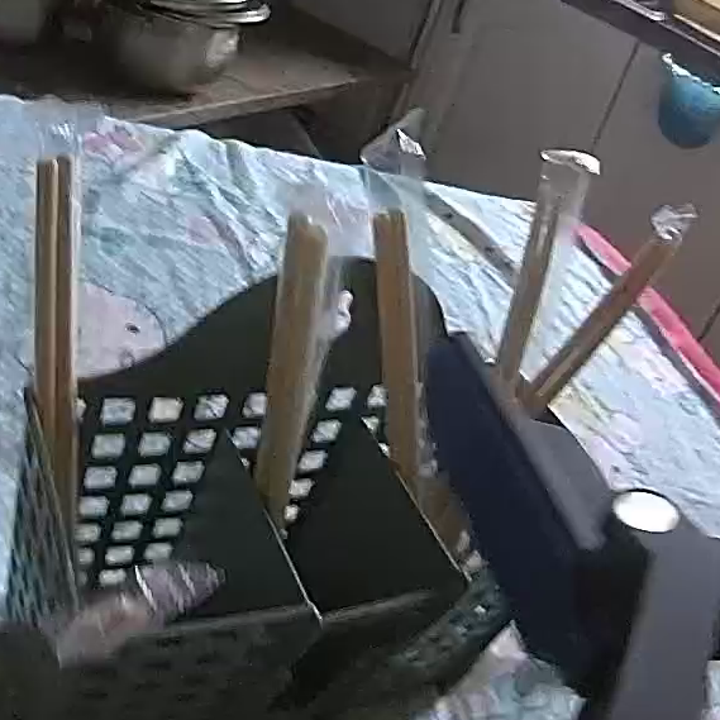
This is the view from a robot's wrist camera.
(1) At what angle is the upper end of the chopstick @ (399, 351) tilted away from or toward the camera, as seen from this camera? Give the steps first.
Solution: Ends: upper (388, 207); lower (404, 494)
Axis, lower to upper (right, down, forward): (-0.08, -0.89, -0.44)
Result: toward by 27°
